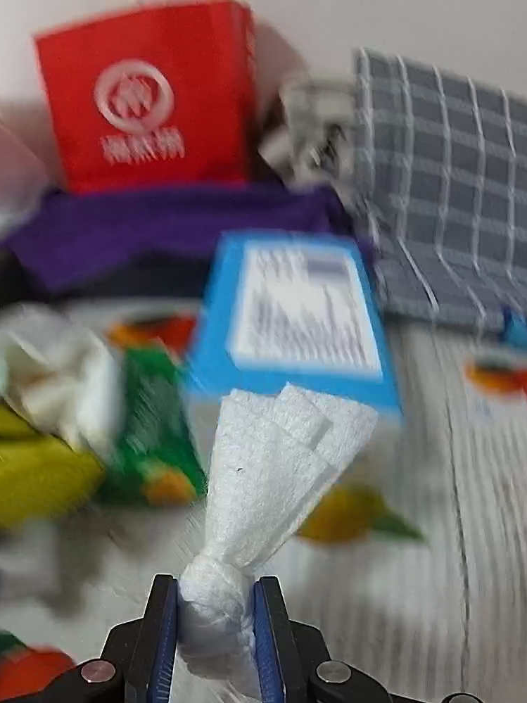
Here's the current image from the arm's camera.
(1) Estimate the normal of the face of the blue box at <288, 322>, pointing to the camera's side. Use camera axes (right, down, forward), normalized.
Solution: x=0.01, y=-0.78, z=-0.62
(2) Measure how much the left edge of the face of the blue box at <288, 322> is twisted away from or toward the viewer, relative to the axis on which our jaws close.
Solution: away by 4°
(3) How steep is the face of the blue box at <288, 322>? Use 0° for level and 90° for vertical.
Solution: 1°
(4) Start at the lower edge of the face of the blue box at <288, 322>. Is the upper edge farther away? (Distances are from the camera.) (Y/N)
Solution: Y
